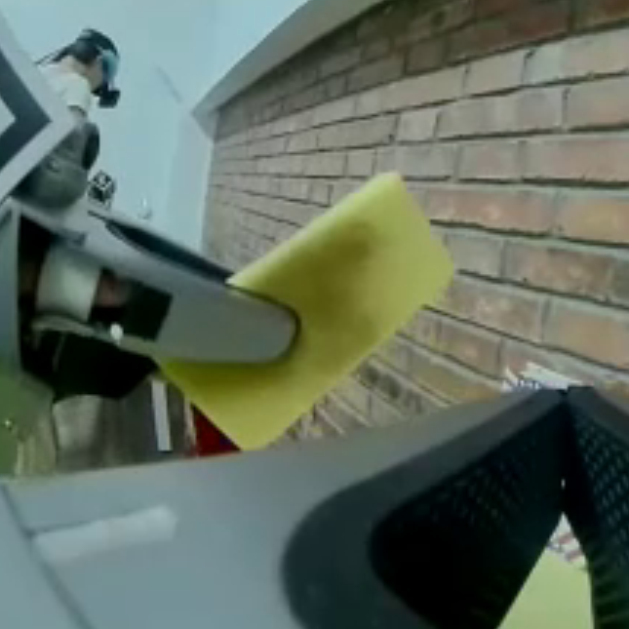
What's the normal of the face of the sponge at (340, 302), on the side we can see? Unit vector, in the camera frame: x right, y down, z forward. (0.15, 0.10, -0.98)
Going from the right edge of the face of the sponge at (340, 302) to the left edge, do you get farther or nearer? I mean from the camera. nearer
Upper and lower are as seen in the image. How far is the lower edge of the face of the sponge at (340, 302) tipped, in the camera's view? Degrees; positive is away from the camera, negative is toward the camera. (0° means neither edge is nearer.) 5
